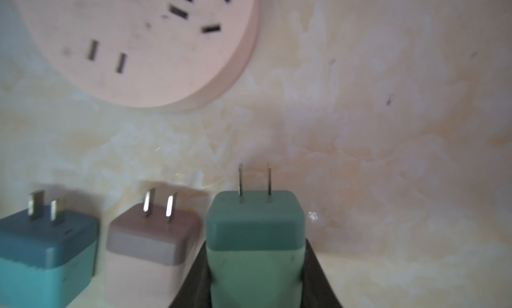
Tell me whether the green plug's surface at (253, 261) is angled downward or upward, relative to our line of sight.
Down
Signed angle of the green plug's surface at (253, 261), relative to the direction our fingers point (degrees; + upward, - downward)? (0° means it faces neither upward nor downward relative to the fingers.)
20
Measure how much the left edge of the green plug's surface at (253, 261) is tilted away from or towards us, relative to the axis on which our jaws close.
0 degrees
